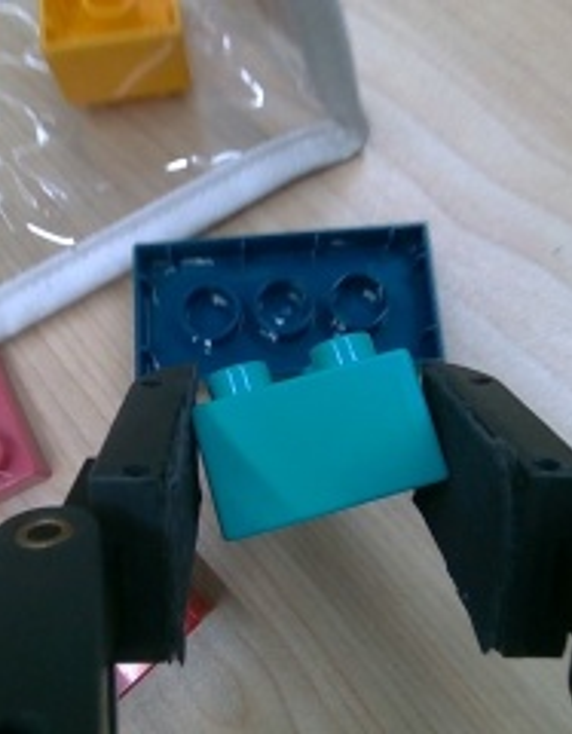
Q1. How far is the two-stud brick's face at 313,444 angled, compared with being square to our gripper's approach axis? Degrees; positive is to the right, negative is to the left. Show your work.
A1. Normal (right, down, forward): (0.04, -0.14, -0.99)
Fingers: (-0.05, -0.31, 0.95)
Result: -1

